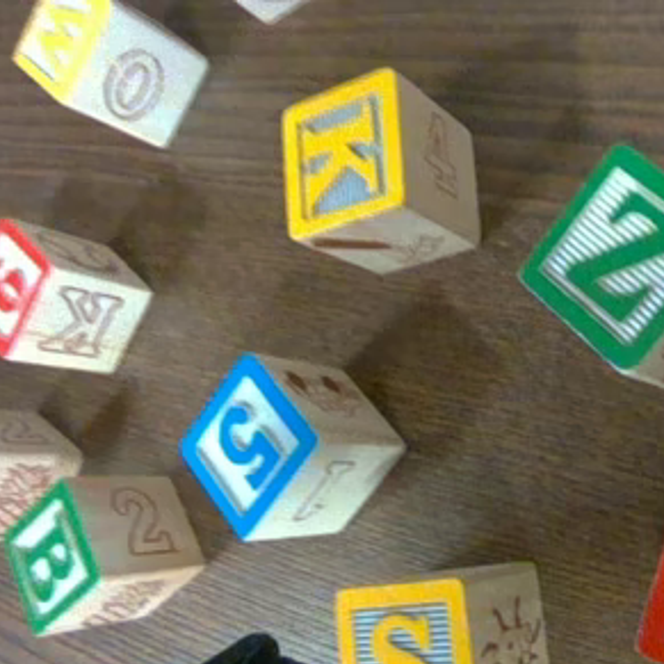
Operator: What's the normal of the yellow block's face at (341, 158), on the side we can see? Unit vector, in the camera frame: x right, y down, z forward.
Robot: x=-0.65, y=-0.16, z=-0.75
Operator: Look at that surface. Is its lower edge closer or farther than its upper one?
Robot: Closer.
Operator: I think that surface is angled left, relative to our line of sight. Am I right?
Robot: Yes.
